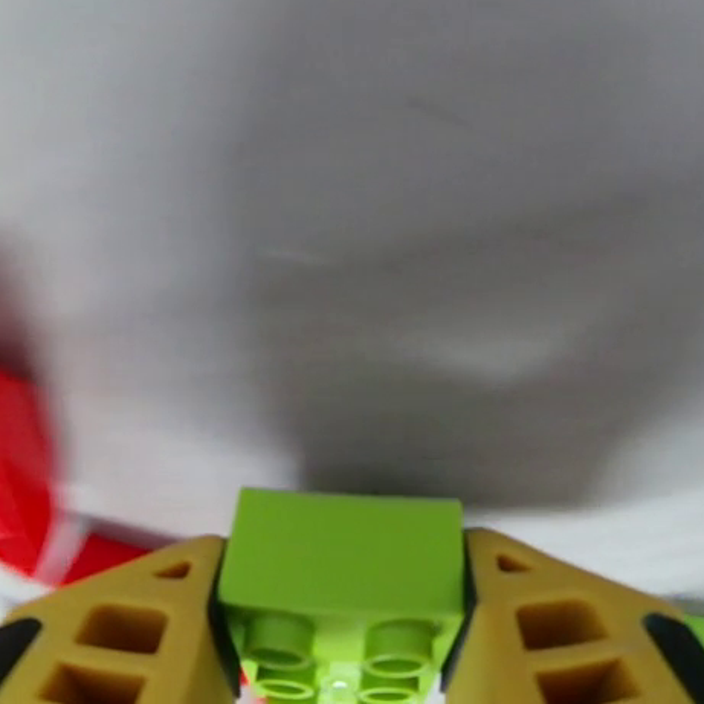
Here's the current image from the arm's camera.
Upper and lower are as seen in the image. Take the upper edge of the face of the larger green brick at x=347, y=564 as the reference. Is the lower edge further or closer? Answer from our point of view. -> Closer
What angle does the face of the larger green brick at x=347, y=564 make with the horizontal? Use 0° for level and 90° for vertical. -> 81 deg
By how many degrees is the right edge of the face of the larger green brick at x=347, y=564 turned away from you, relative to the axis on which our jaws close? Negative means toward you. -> 1
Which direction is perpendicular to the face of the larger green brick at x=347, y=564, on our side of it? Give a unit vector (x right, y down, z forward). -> x=0.01, y=-0.63, z=-0.77
